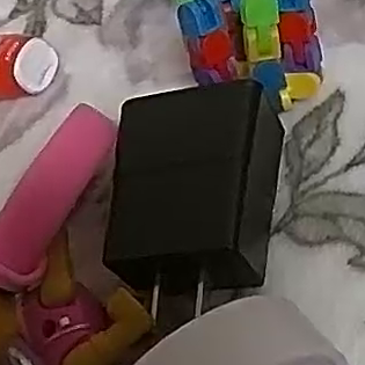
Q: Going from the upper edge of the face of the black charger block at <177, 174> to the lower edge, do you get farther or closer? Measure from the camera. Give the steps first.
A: Normal (right, down, forward): x=-0.34, y=-0.45, z=-0.83
Result: closer
